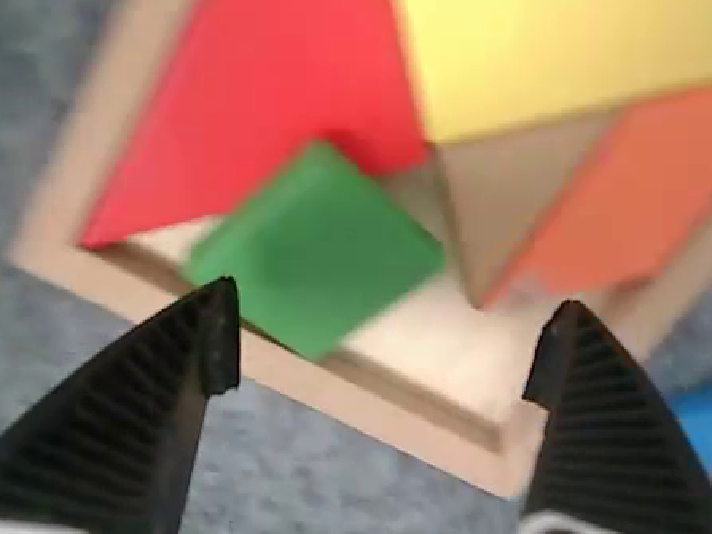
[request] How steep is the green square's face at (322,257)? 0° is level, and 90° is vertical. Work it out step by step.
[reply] Normal (right, down, forward): x=0.09, y=0.51, z=-0.85
Up: x=0.11, y=0.47, z=-0.88
Result: 3°
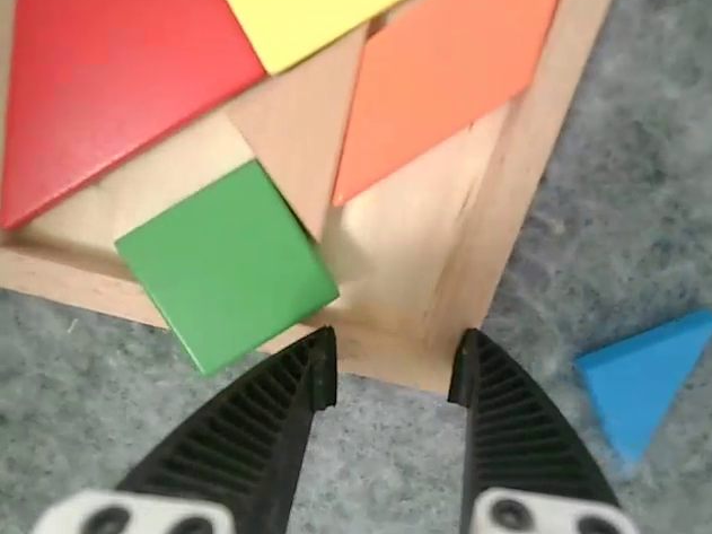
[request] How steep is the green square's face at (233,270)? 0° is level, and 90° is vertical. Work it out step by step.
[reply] Normal (right, down, forward): x=0.04, y=0.17, z=-0.98
Up: x=0.00, y=0.32, z=-0.95
Result: 9°
